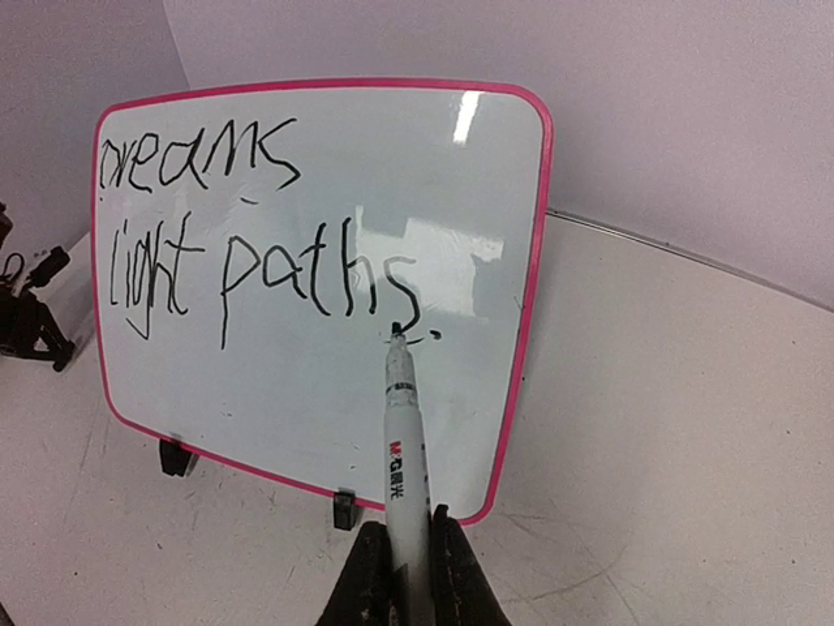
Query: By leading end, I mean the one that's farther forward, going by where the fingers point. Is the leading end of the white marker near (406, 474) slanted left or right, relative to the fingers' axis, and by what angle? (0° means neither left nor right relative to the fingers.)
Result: 3 degrees left
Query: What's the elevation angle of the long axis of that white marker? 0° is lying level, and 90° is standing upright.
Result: 13 degrees
